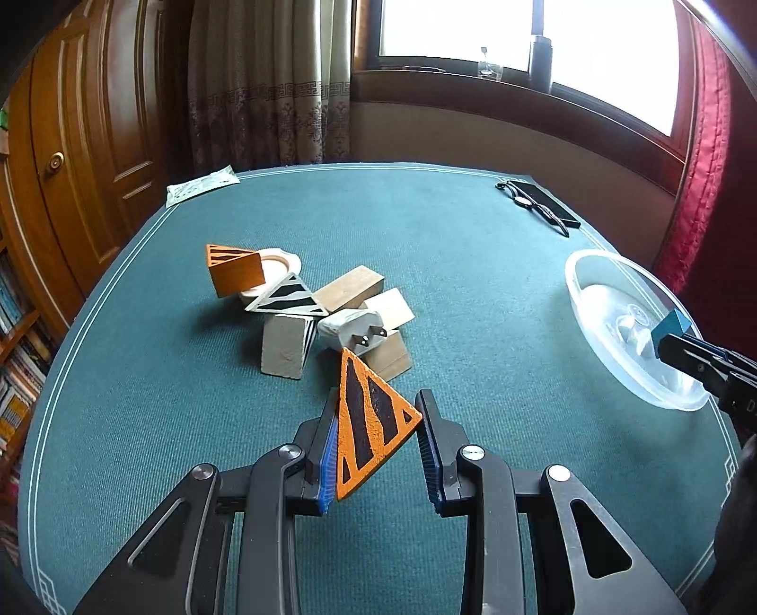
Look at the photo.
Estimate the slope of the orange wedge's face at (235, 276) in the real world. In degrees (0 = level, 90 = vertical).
85°
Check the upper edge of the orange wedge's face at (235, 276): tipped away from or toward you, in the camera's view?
Toward me
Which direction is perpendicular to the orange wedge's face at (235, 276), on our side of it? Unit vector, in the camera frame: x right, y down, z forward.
x=0.47, y=0.57, z=-0.68
